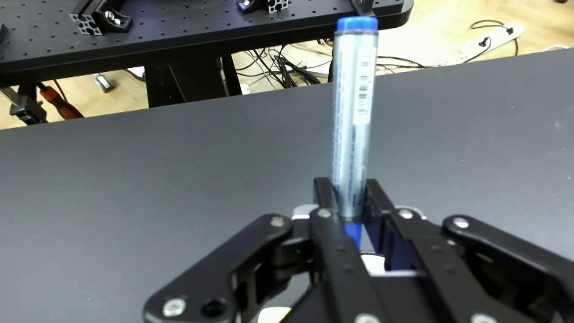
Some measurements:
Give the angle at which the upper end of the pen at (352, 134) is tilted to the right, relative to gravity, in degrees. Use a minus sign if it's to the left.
-13
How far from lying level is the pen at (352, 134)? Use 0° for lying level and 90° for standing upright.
50 degrees
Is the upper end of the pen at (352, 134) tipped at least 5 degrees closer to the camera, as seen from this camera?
yes
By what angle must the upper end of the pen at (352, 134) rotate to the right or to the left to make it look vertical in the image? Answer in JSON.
{"turn": "left", "degrees": 2}
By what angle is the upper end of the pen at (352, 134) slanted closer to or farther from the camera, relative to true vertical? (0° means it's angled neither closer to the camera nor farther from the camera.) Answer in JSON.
{"direction": "farther", "degrees": 39}
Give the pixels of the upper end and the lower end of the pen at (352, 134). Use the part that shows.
(355, 16) and (348, 245)
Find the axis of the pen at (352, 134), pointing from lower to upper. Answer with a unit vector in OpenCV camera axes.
(-0.03, -0.95, -0.32)
